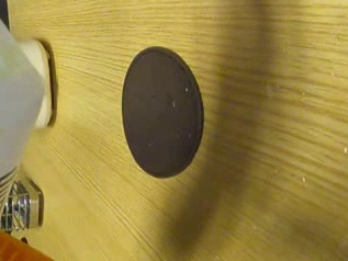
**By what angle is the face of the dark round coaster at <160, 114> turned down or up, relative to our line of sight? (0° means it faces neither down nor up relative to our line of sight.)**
8 degrees down

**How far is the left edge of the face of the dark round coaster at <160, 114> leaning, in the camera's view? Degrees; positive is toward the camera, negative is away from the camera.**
-51

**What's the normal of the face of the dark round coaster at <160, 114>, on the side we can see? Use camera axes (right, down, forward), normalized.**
x=-0.74, y=0.11, z=-0.66

